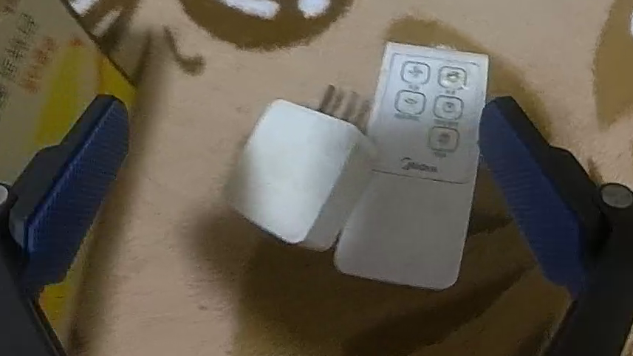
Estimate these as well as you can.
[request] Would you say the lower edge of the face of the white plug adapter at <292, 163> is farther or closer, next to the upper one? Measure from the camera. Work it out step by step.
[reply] Normal (right, down, forward): (-0.45, -0.32, -0.83)
Result: Closer
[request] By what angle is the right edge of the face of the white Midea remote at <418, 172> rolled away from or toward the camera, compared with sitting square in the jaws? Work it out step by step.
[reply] Normal (right, down, forward): (-0.11, -0.24, -0.96)
Line between the fingertips: (1.00, -0.01, 0.03)
Result: 8° toward the camera
